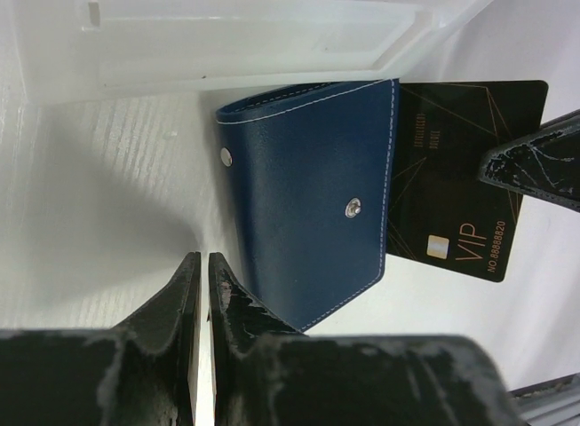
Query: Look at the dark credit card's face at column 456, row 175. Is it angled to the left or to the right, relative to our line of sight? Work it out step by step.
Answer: Normal (right, down, forward): (-0.58, 0.34, -0.74)
Result: To the left
